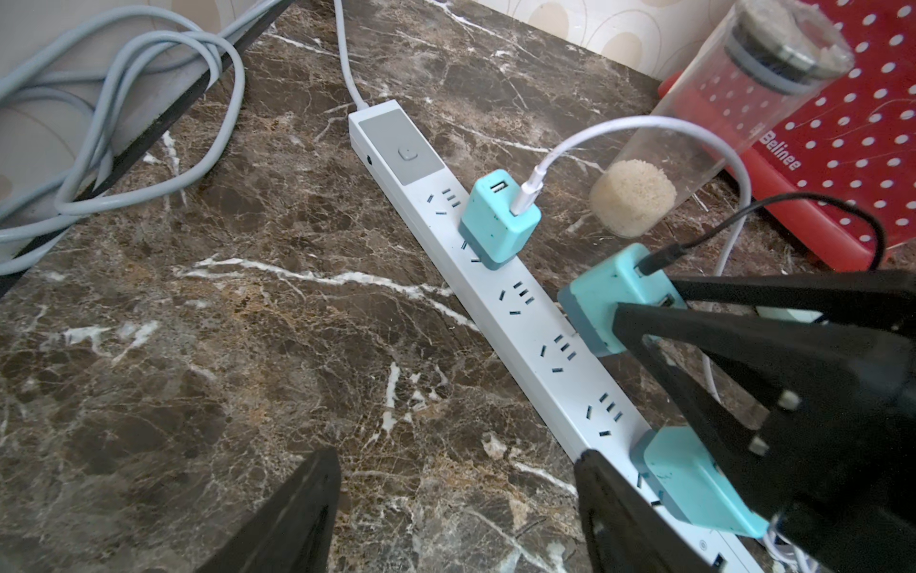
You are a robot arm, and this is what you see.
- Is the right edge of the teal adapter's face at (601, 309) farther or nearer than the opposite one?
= nearer
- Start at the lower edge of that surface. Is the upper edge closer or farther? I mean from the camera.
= closer
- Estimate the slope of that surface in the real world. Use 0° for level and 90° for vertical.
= 79 deg
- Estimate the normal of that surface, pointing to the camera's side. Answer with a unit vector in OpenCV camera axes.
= [-0.71, 0.41, -0.57]
